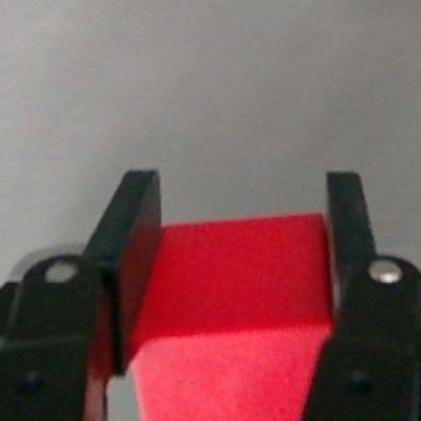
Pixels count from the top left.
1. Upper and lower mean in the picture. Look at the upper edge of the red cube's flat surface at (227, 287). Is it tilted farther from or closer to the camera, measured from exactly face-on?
Farther.
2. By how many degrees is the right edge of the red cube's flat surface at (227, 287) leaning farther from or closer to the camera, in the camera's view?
Closer by 7°.
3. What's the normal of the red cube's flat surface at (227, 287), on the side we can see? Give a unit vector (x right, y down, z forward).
[-0.10, -0.77, -0.63]
